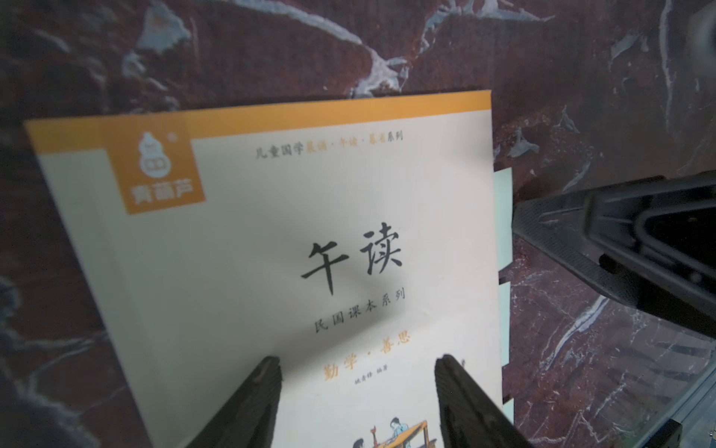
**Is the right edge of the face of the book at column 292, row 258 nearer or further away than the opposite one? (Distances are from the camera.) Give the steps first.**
Normal (right, down, forward): (0.39, 0.14, -0.91)
Result: further away

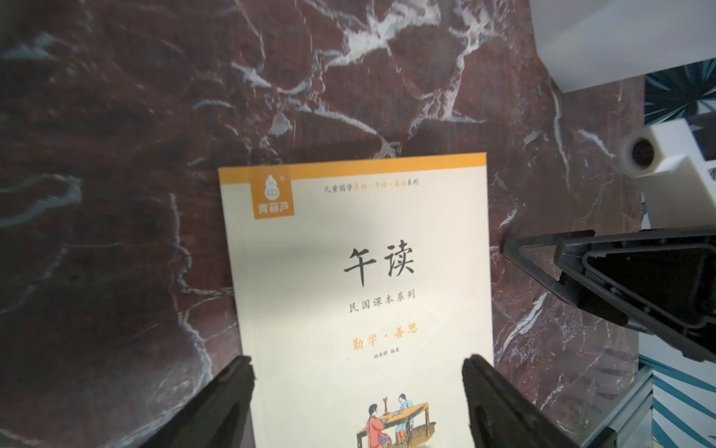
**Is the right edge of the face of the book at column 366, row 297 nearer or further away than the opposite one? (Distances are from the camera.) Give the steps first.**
Normal (right, down, forward): (0.48, 0.02, -0.88)
Result: further away

